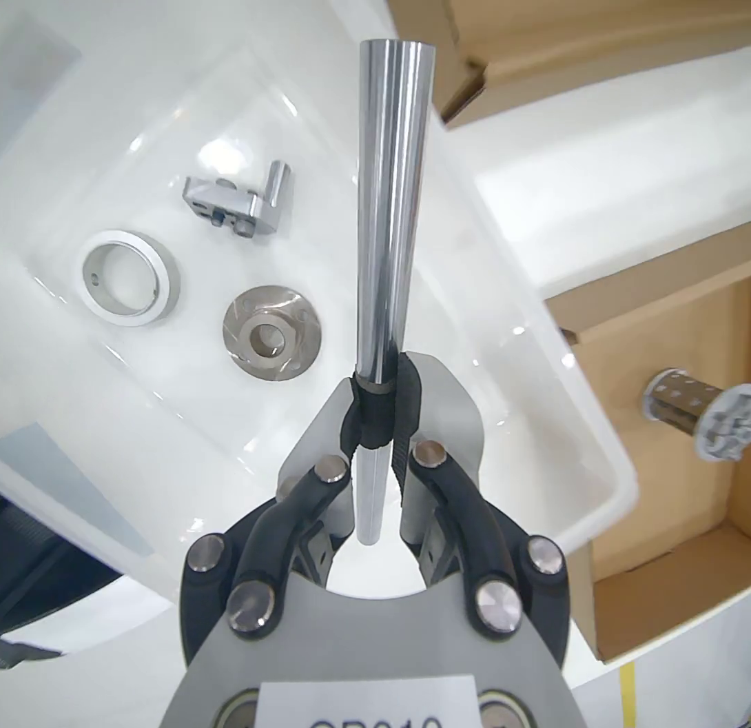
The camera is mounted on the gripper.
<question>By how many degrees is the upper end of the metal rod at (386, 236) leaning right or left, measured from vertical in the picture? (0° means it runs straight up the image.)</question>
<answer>Right by 3°.</answer>
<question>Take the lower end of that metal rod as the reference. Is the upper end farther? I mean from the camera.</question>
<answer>No.</answer>
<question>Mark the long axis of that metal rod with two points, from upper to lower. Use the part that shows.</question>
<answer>(398, 40) and (377, 387)</answer>
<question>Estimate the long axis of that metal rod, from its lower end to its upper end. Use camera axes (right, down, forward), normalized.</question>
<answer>[0.04, -0.80, -0.59]</answer>
